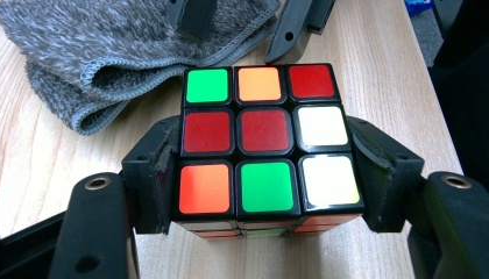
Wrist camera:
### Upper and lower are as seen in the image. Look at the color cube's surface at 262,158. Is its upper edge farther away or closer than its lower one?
Farther away

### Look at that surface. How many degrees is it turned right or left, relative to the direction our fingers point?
2 deg left

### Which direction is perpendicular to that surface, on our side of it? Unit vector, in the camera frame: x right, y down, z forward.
[-0.02, -0.43, -0.90]

